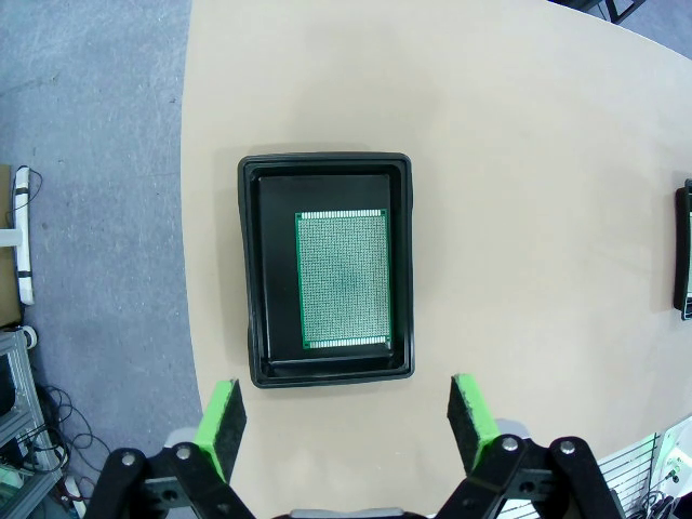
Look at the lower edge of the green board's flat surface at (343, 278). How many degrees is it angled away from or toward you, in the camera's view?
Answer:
7 deg away from me
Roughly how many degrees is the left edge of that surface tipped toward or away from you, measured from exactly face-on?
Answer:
6 deg toward me
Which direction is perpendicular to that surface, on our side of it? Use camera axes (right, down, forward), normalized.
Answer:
x=0.12, y=0.08, z=-0.99
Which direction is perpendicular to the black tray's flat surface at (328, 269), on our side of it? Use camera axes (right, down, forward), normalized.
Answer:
x=0.12, y=0.08, z=-0.99
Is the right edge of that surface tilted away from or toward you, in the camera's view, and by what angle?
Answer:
4 deg away from me
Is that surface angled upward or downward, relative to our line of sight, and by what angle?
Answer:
6 deg downward
